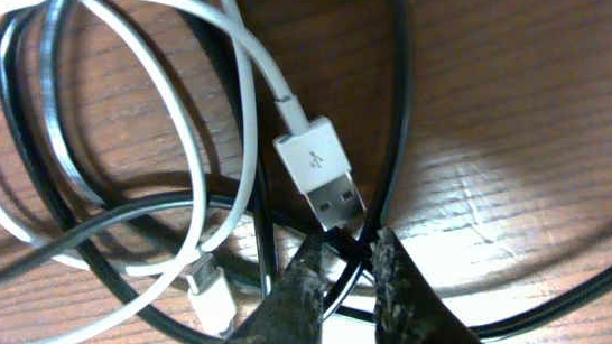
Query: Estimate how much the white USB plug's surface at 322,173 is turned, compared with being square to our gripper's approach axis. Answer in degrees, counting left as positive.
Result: -3
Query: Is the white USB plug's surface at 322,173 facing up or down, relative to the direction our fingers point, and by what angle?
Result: up by 7°
